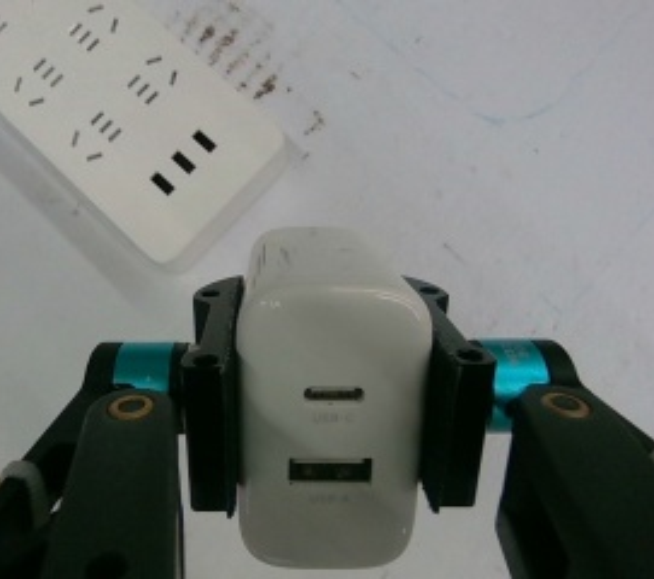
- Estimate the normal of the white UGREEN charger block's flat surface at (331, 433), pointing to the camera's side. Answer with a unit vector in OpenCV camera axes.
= [0.12, 0.28, -0.95]
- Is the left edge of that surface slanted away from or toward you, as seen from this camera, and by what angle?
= 8° toward me
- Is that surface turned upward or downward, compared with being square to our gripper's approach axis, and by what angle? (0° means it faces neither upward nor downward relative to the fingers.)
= 2° upward
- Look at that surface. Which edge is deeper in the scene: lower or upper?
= the lower edge
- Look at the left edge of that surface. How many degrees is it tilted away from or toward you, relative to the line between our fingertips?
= 1° away from me
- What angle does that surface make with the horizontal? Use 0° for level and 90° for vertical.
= 24°
